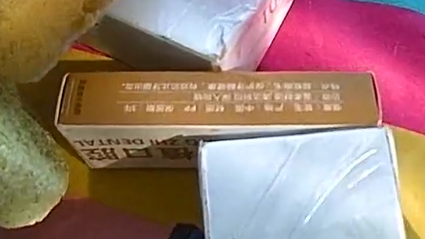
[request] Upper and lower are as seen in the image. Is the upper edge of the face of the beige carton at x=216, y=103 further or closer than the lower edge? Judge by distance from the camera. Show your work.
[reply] Normal (right, down, forward): x=-0.08, y=-0.42, z=-0.90
Result: further
